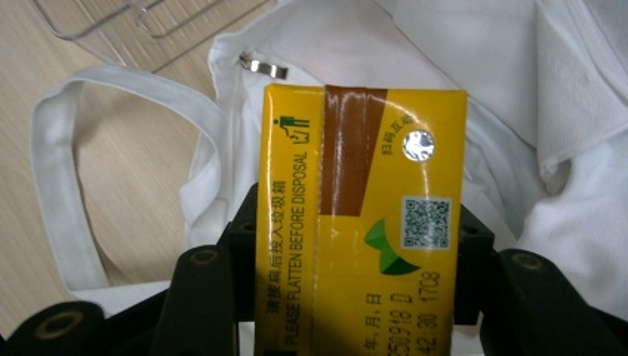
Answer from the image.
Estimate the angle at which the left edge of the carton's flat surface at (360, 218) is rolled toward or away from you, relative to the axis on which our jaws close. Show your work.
Normal (right, down, forward): x=-0.05, y=0.05, z=-1.00
Line between the fingertips: x=1.00, y=0.01, z=0.01
Result: 3 deg away from me

